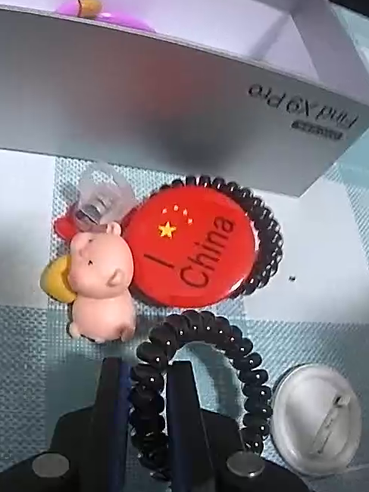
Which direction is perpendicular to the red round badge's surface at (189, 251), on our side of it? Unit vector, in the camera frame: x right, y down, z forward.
(0.03, -0.39, -0.92)
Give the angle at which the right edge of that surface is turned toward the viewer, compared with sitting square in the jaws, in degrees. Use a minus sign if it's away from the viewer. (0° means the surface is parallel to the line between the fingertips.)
4
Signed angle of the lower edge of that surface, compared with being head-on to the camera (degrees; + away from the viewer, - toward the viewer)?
-22
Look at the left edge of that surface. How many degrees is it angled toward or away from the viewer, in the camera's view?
Toward the viewer by 3°
